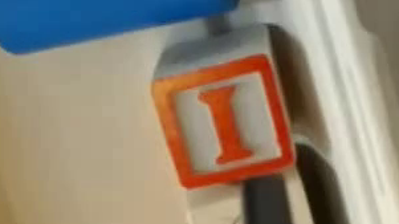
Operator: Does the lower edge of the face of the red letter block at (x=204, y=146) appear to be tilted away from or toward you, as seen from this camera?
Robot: away
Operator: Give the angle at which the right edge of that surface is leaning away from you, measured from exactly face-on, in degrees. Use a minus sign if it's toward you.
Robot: -6
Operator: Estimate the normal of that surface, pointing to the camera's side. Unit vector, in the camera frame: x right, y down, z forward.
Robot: x=-0.11, y=0.38, z=-0.92
